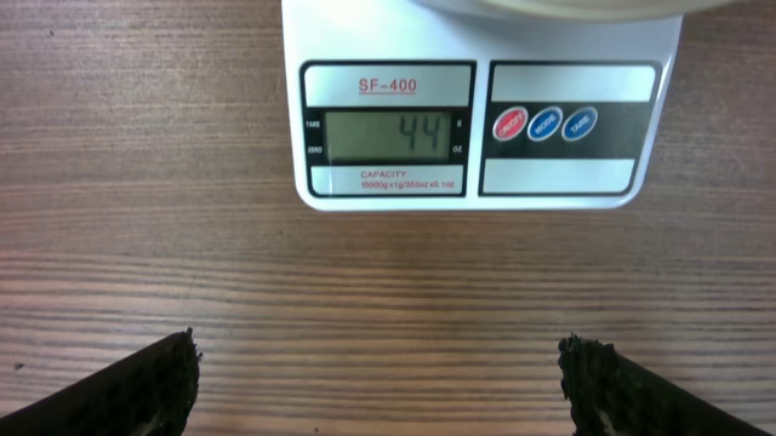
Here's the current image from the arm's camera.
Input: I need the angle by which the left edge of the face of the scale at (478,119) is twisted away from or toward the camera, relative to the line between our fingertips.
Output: 1 degree toward the camera.
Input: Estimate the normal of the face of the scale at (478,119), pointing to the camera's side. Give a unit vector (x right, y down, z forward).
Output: [0.01, 0.37, -0.93]
